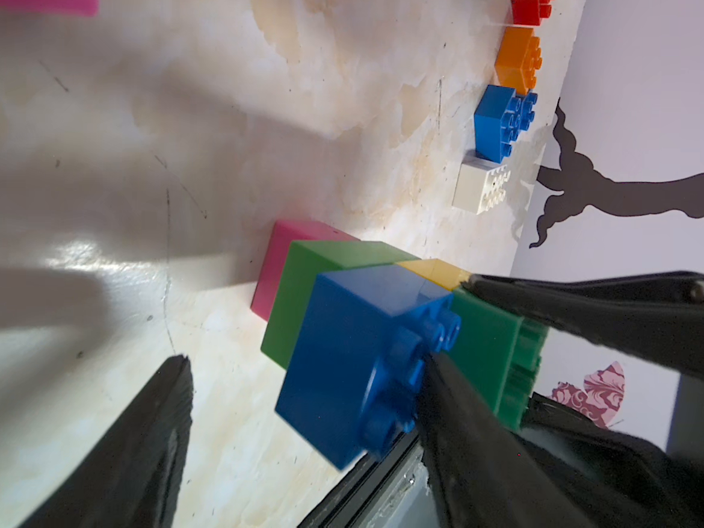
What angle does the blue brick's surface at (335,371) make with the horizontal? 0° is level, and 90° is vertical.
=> 90°
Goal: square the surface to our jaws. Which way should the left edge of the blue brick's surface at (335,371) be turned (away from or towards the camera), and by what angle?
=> turn it 33° towards the camera
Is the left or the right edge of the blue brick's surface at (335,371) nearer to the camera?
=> right
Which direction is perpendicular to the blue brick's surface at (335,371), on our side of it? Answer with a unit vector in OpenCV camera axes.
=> (-0.43, -0.03, -0.90)
